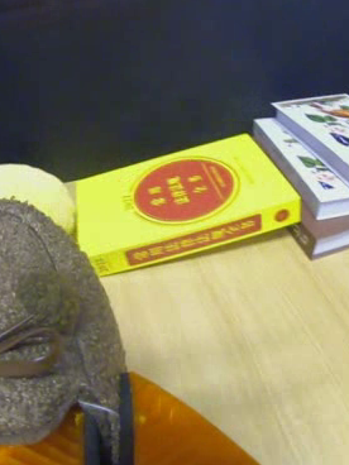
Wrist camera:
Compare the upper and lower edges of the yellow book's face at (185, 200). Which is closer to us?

the lower edge

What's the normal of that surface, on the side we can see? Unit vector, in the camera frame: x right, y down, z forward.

(-0.16, -0.67, -0.72)

